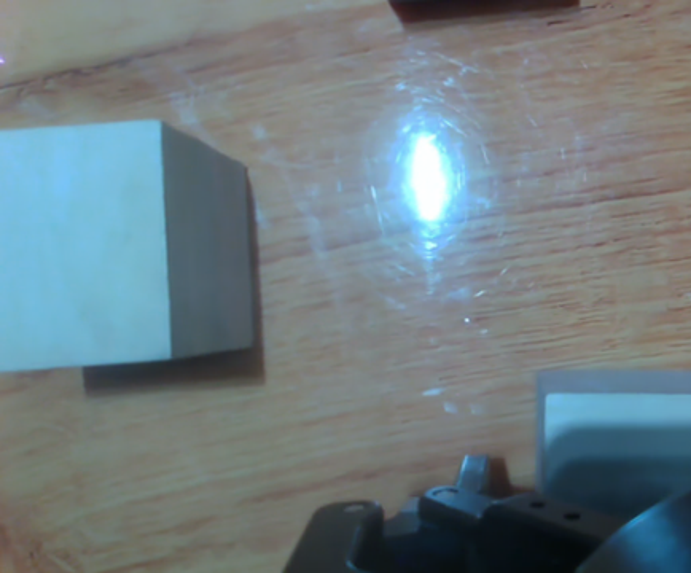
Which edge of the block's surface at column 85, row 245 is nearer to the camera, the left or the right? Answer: the right edge
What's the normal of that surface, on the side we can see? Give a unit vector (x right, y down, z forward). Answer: (-0.21, -0.03, -0.98)
